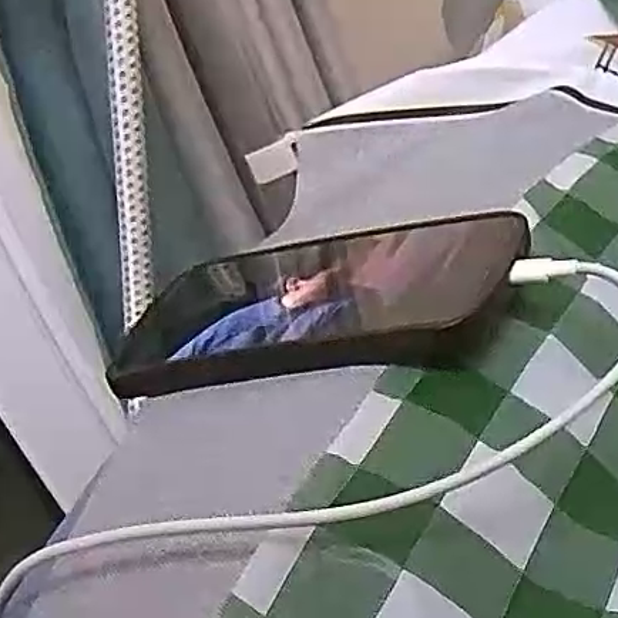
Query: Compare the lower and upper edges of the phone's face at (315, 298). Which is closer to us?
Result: lower
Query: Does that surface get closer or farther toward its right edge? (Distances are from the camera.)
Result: closer
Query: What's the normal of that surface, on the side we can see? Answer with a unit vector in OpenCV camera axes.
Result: x=-0.35, y=-0.82, z=-0.45
